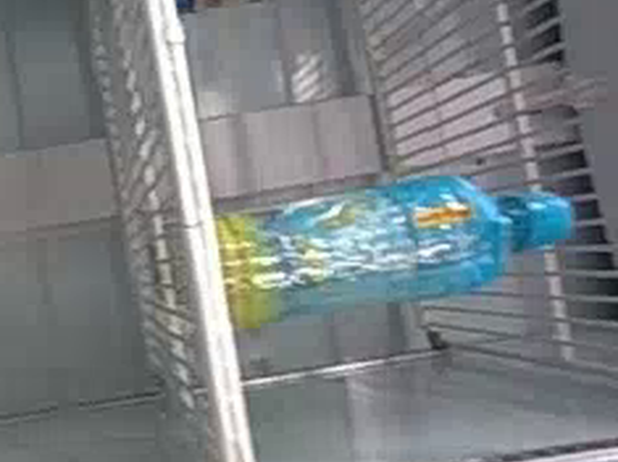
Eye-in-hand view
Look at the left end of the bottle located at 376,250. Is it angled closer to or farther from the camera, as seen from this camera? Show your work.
Ends: left 223,281; right 572,209
Axis, right to left (right, down, forward): (-0.89, 0.19, -0.41)
Result: Closer
